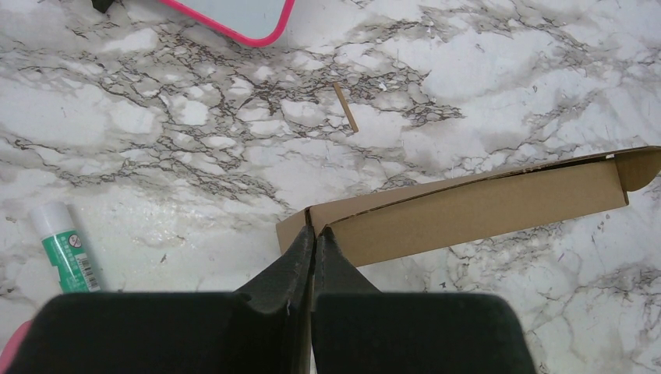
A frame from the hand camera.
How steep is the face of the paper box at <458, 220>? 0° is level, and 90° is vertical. 3 degrees
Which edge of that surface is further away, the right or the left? right
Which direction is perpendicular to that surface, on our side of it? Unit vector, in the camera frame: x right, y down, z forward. (0.25, -0.09, -0.97)
